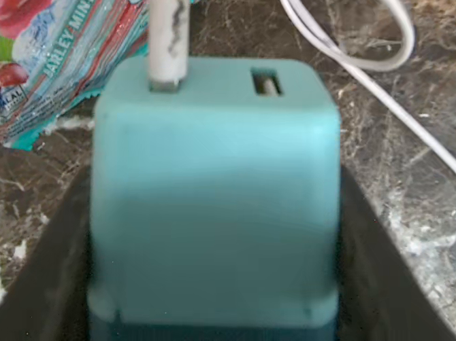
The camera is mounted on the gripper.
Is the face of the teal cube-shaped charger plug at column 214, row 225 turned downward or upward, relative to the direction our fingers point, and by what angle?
Up by 27 deg.
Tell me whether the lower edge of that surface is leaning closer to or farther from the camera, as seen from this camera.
Farther.
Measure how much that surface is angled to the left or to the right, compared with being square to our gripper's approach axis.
Left by 2 deg.
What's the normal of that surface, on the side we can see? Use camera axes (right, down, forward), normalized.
(0.01, 0.43, -0.90)
